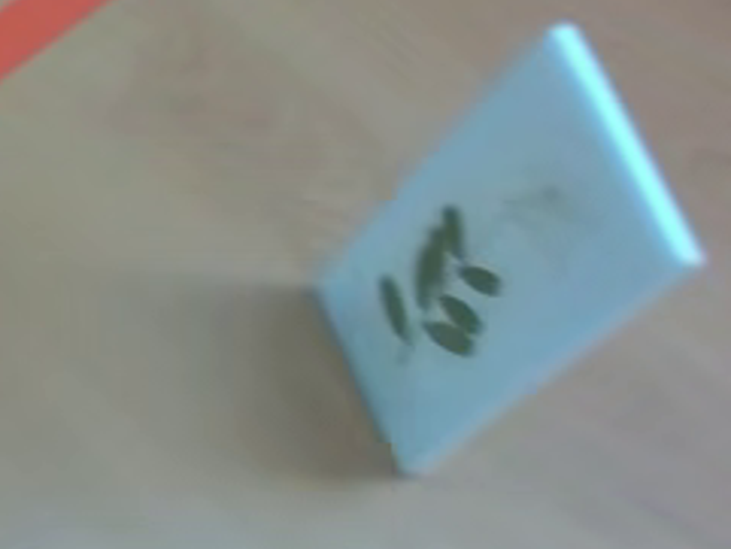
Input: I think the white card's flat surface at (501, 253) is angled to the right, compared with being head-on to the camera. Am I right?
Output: no
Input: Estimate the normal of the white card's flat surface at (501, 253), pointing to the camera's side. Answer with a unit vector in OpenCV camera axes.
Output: (-0.77, 0.08, -0.64)
